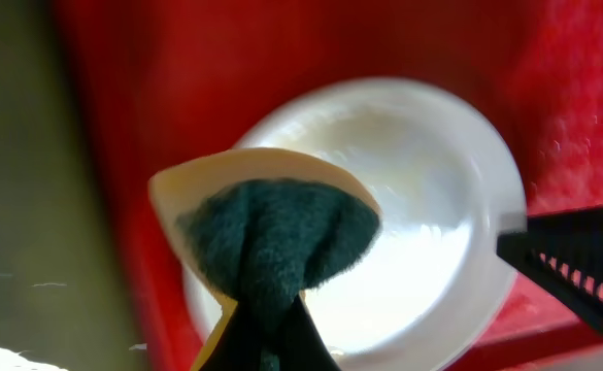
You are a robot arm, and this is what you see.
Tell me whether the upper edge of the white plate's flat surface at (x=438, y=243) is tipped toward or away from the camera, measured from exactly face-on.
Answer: Toward the camera
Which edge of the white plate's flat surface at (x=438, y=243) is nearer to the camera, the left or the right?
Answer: The left edge
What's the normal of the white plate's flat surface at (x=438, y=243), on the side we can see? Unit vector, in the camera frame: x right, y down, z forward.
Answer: (0.20, 0.31, -0.93)
